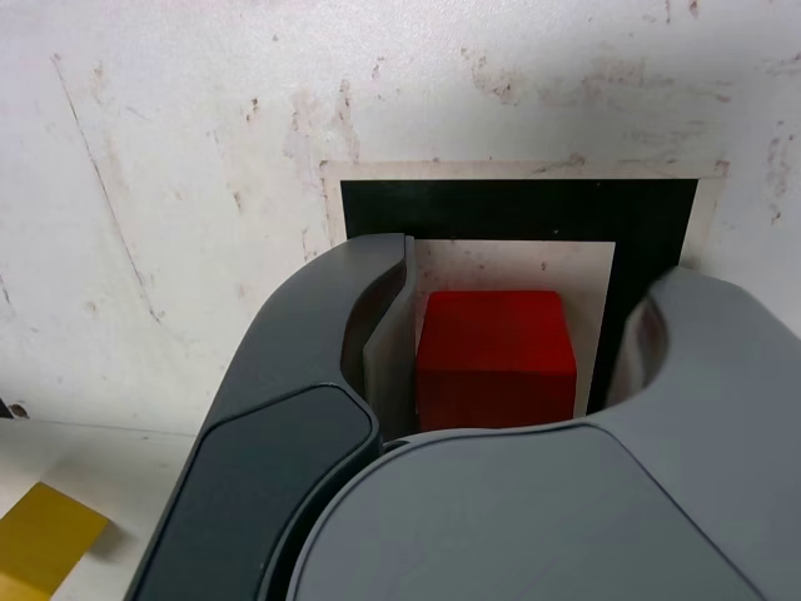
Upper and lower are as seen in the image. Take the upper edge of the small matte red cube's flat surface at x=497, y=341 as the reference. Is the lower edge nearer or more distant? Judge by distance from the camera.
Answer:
nearer
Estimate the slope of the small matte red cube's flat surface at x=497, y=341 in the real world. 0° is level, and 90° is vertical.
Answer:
90°
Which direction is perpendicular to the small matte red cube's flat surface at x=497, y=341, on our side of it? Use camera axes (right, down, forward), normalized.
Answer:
(-0.06, -0.87, -0.49)
